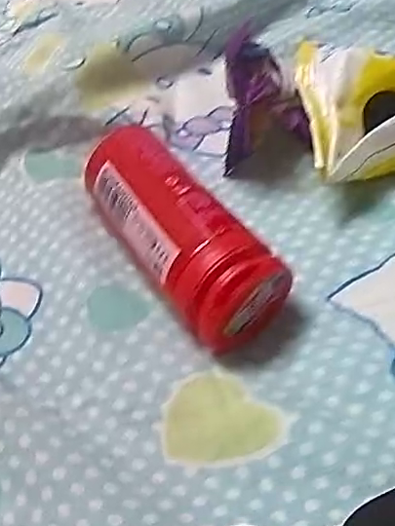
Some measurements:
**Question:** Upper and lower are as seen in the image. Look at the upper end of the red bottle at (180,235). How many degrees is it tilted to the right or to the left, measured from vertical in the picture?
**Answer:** 39 degrees to the left

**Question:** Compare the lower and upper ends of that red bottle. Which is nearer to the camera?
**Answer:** the lower end

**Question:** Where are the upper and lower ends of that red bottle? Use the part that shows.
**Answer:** (105,134) and (263,332)

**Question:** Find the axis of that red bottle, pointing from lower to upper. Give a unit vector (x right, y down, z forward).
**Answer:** [-0.52, -0.59, 0.62]

